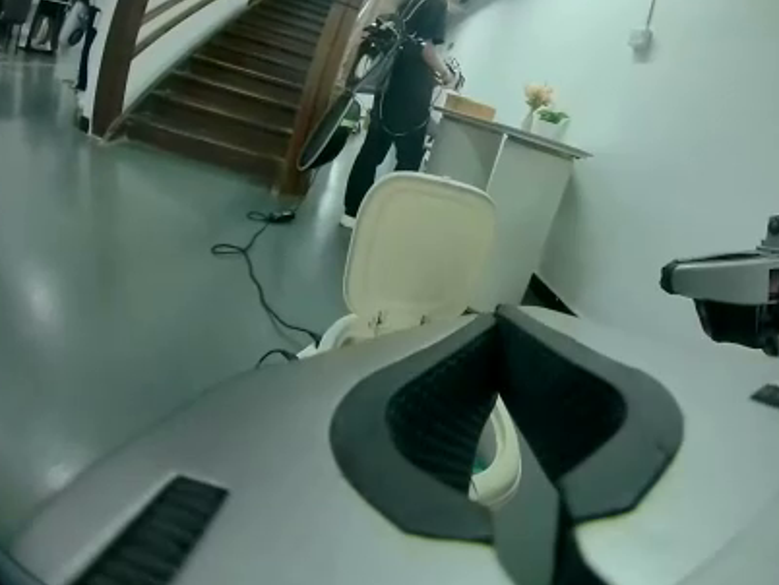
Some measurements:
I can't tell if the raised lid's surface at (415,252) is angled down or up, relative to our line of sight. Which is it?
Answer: Down
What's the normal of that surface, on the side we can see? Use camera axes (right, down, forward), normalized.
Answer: x=0.02, y=0.60, z=-0.80
